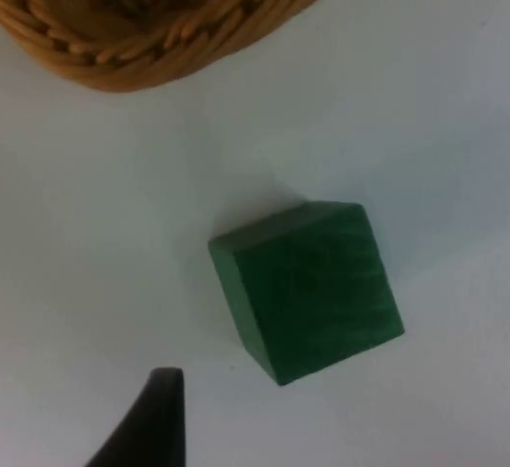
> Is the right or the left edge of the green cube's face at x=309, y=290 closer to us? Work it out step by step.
Normal (right, down, forward): (0.19, 0.03, -0.98)
Result: The left edge.
